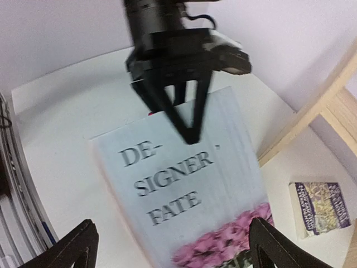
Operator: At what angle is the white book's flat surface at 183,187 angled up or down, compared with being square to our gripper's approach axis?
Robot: Up by 30°
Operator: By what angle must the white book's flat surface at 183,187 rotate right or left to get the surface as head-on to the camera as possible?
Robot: Turn it left by 18°
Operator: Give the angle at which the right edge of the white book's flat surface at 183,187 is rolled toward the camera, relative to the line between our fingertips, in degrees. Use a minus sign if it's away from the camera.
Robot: -15
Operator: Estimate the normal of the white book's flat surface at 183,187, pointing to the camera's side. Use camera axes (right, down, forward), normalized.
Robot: [0.28, -0.07, -0.96]
